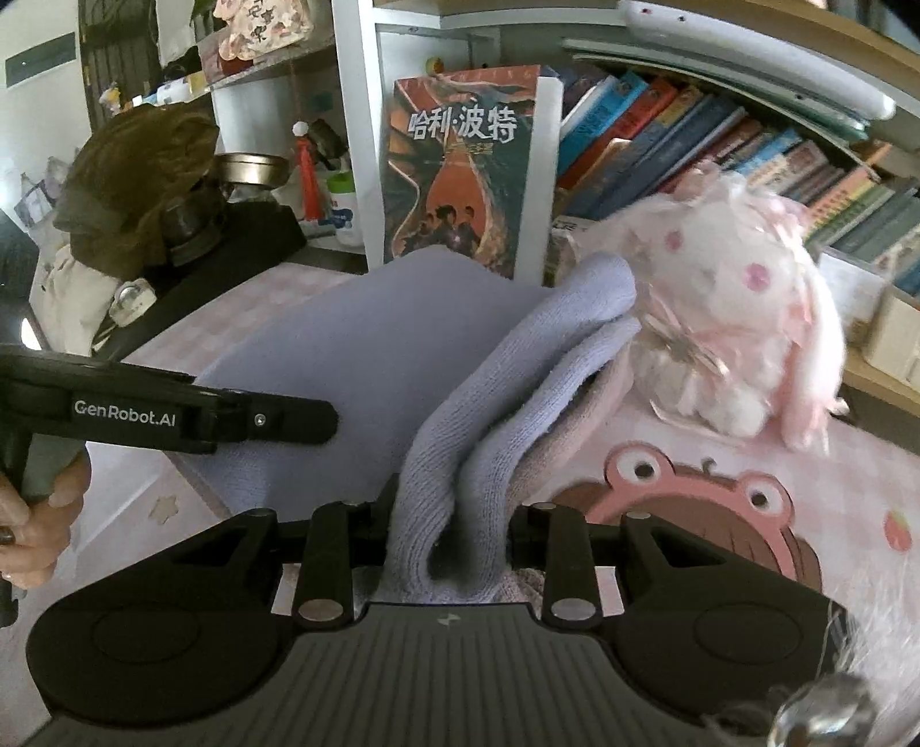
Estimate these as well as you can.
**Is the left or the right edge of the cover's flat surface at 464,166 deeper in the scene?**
Left.

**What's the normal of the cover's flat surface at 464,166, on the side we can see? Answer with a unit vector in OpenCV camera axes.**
x=-0.66, y=0.28, z=-0.70

